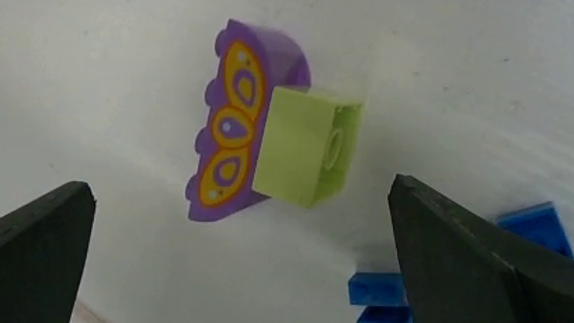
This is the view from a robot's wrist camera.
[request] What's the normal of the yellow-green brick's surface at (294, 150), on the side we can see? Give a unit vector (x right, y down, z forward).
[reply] [-0.32, 0.12, -0.94]
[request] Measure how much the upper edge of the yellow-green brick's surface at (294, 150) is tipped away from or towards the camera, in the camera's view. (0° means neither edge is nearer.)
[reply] 6 deg towards the camera.
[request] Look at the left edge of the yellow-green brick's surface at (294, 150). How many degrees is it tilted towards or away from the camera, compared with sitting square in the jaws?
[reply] 21 deg away from the camera.
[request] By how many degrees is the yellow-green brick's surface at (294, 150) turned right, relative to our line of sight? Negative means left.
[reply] -18
